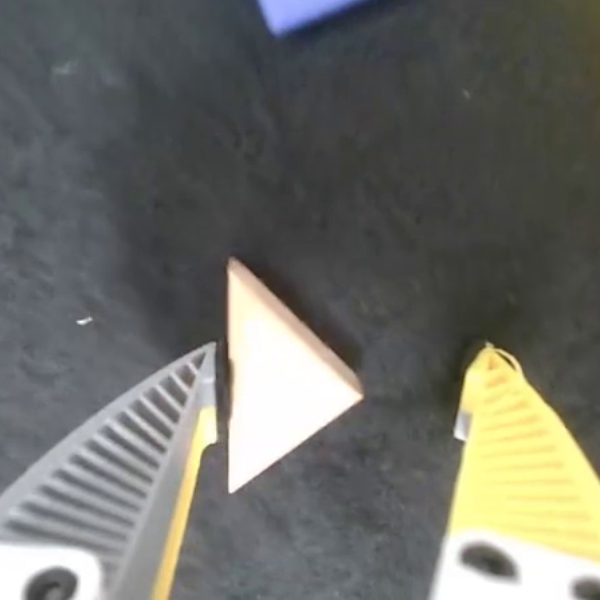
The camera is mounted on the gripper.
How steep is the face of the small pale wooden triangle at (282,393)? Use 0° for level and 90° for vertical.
16°

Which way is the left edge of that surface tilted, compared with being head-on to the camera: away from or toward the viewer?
Away

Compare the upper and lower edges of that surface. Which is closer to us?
Upper

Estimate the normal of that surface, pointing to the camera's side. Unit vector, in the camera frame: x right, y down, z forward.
x=-0.23, y=0.40, z=-0.89

